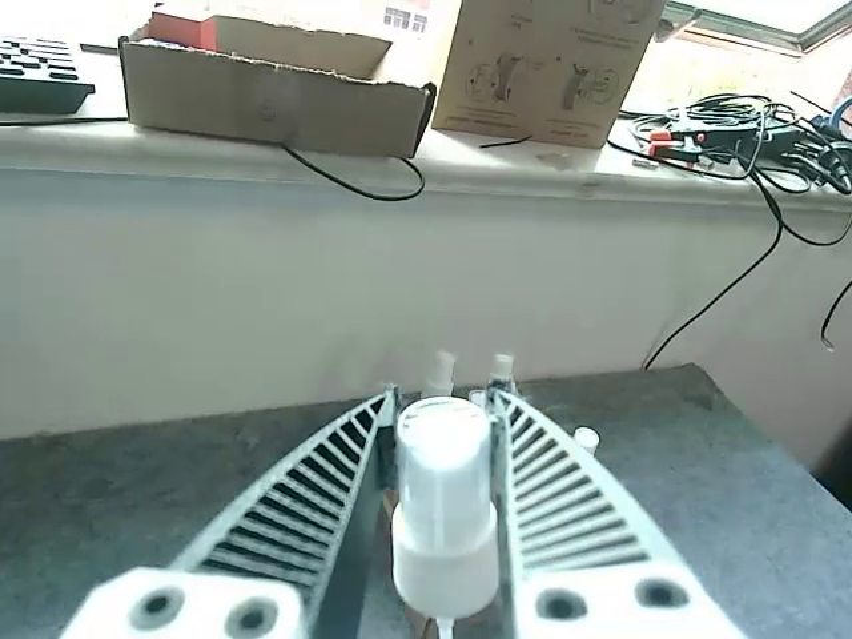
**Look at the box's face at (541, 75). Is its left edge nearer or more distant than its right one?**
nearer

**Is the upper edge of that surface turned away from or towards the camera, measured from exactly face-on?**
towards

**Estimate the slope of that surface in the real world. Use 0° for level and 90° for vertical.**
83 degrees

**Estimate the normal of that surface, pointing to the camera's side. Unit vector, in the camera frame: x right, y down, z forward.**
x=0.26, y=0.65, z=-0.72

